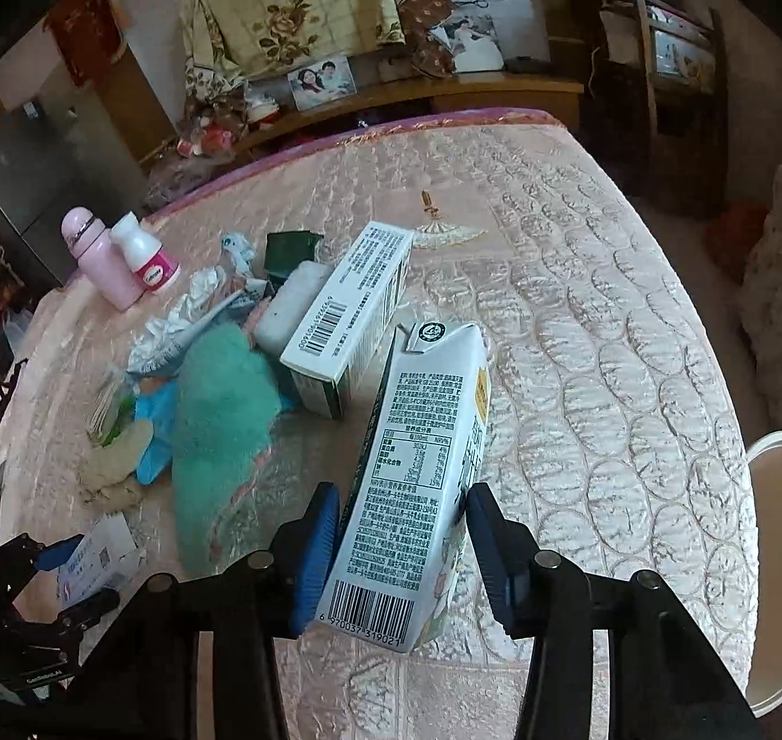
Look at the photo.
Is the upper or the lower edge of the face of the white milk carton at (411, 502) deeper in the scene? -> the upper edge
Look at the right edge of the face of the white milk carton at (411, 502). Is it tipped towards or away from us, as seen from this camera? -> towards us
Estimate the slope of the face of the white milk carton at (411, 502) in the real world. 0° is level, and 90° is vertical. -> 3 degrees
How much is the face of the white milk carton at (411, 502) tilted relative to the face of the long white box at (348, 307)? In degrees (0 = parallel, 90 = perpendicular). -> 20 degrees
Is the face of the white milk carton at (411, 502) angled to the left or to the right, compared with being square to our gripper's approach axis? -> to the left
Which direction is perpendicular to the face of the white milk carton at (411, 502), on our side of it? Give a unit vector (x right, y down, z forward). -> (-0.25, -0.53, -0.81)
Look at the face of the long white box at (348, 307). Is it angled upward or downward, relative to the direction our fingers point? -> upward
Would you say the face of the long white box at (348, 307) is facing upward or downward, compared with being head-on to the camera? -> upward
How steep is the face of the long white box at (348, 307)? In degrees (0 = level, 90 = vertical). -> 21 degrees
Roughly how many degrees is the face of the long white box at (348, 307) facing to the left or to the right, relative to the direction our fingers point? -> to the right by 7 degrees
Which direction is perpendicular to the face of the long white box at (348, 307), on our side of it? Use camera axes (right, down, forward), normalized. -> (0.09, -0.46, -0.89)
